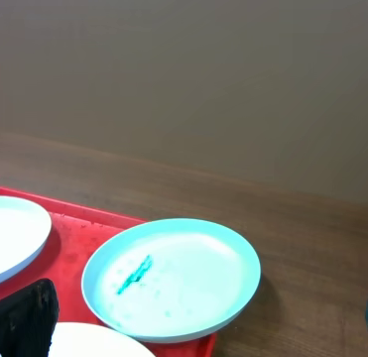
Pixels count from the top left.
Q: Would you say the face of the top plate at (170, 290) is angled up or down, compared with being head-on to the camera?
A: Up
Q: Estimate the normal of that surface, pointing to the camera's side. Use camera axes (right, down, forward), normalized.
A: x=0.02, y=-0.90, z=-0.43
